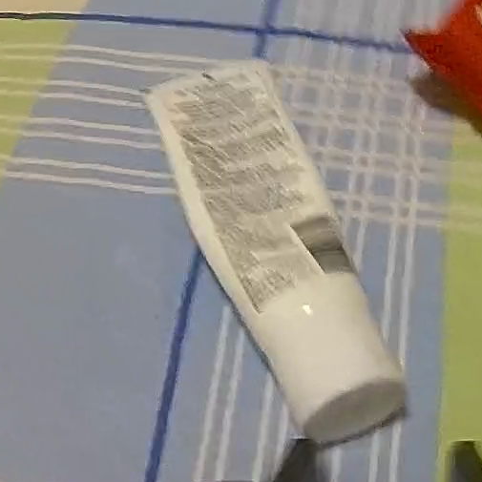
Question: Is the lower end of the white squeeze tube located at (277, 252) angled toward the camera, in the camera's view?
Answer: yes

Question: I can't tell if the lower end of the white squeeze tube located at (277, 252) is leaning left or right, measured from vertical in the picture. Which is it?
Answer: right

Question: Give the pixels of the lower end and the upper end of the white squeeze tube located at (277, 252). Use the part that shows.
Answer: (357, 436) and (203, 65)

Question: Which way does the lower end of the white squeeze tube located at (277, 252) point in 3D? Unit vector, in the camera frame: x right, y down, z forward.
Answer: x=0.29, y=0.76, z=-0.58

